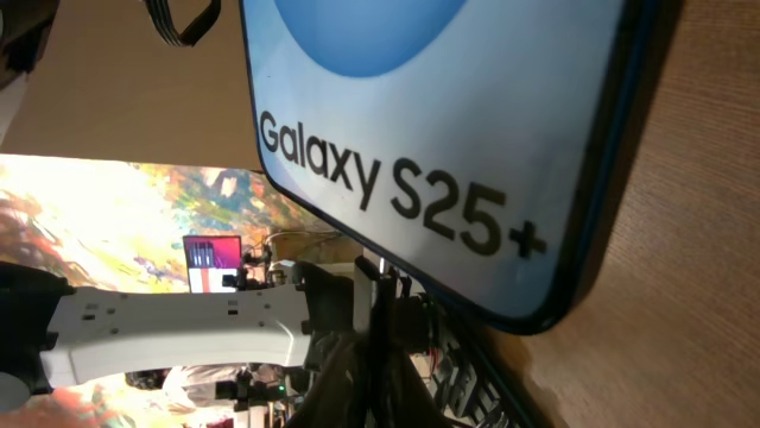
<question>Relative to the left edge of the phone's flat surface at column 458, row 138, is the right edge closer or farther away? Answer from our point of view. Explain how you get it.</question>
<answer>Normal (right, down, forward): [-0.74, 0.22, -0.64]
Result: closer</answer>
